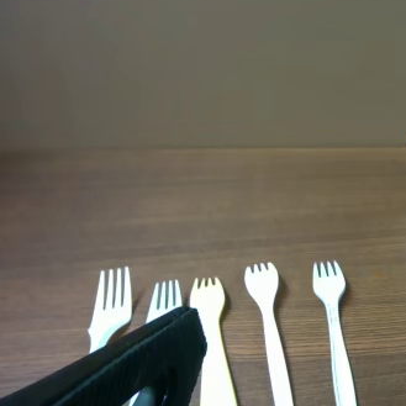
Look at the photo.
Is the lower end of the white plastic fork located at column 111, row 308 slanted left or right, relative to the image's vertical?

Left

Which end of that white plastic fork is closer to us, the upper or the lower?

The lower end

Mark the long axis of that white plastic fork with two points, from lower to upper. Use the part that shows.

column 96, row 352 and column 125, row 266

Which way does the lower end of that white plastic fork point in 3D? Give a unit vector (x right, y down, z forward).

(-0.03, 0.45, -0.89)

